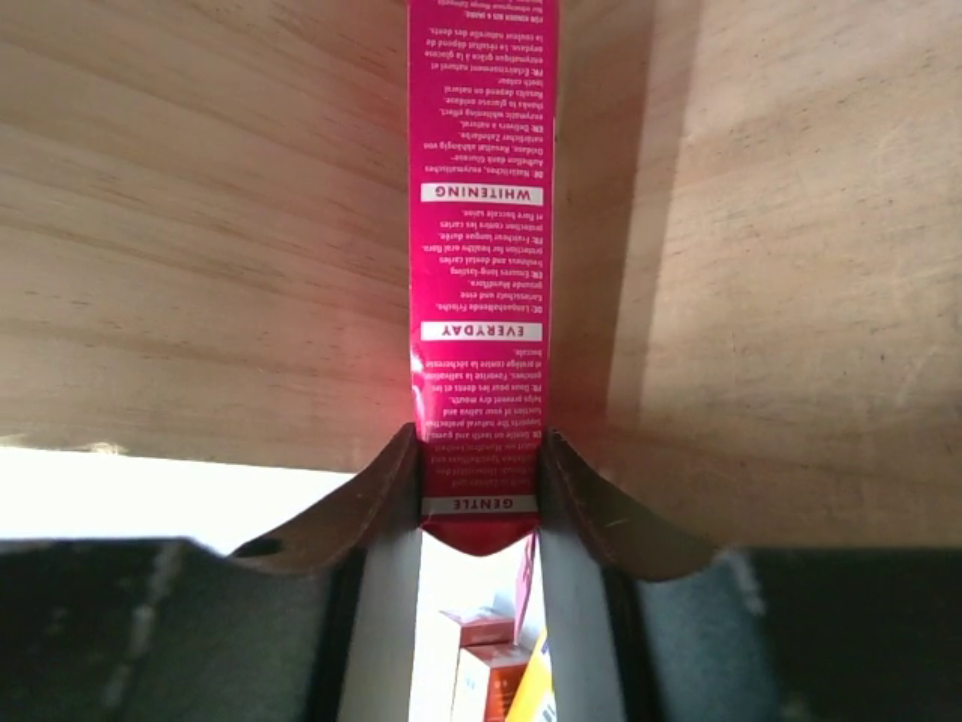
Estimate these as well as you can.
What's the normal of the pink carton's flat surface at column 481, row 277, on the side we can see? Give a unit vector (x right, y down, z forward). [0.12, 0.09, -0.99]
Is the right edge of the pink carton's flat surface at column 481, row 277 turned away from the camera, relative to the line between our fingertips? yes
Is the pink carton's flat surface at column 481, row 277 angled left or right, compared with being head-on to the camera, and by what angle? 7° right
